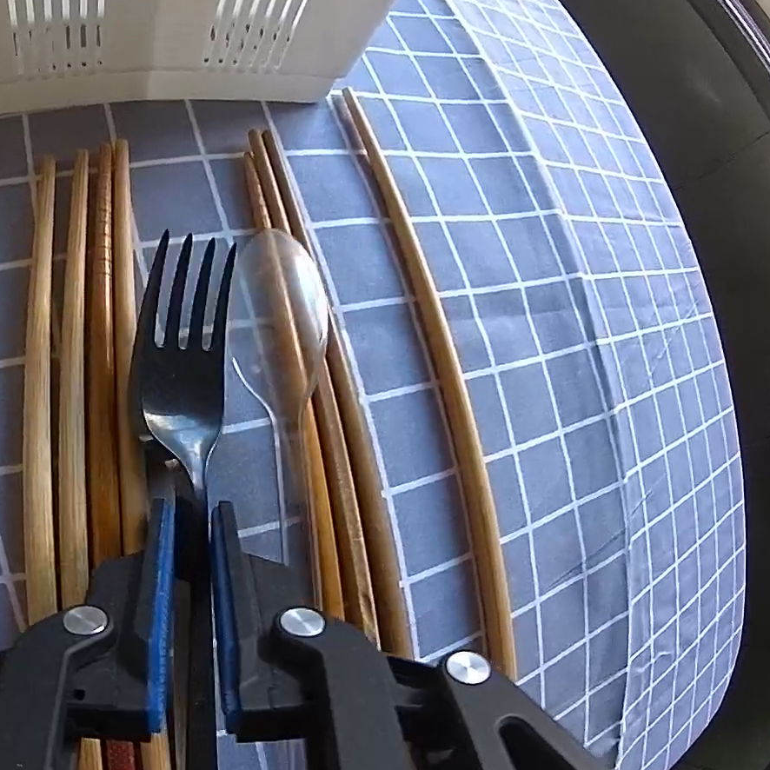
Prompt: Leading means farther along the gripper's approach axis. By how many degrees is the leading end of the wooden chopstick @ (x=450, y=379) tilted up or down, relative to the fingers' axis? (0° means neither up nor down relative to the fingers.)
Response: Up by 65 deg.

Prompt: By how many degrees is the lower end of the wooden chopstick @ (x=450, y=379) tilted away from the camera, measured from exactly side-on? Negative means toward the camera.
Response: -4

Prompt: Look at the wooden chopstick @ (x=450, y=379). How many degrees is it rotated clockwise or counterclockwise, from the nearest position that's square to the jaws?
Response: Counterclockwise by 14 deg.

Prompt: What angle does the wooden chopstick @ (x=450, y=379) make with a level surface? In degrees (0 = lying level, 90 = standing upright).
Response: 0 deg.

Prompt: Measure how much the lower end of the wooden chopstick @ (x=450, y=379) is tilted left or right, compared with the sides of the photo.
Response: Right by 15 deg.

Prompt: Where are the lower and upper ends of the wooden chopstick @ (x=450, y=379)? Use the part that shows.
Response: (x=501, y=682) and (x=344, y=89)

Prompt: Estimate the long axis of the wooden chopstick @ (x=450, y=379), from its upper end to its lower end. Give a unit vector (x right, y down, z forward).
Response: [0.26, 0.96, -0.07]

